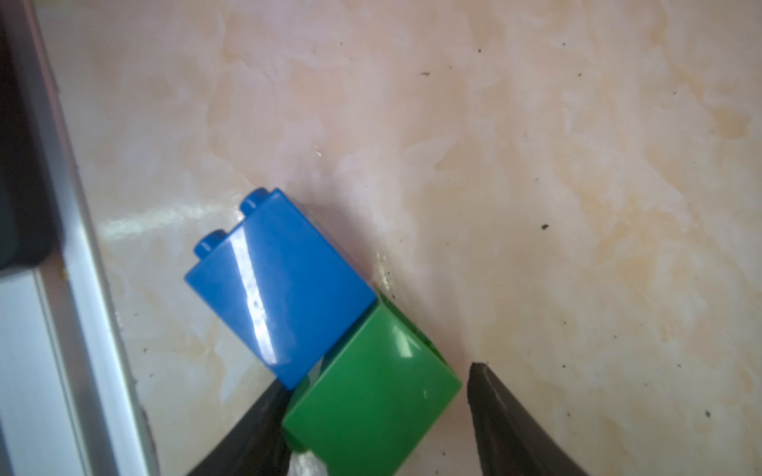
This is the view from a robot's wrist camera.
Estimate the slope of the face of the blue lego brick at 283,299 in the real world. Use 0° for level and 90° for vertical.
3 deg

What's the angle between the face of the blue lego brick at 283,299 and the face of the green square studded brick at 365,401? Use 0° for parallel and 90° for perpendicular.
1 deg

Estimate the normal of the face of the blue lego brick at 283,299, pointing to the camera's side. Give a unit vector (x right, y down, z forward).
x=0.11, y=0.03, z=-0.99

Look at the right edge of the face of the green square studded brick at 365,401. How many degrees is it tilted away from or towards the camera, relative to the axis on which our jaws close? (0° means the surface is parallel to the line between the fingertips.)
8 deg away

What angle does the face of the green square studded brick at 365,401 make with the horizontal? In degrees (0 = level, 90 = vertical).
3 deg

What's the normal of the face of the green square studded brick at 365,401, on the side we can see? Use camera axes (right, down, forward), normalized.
x=0.12, y=0.04, z=-0.99

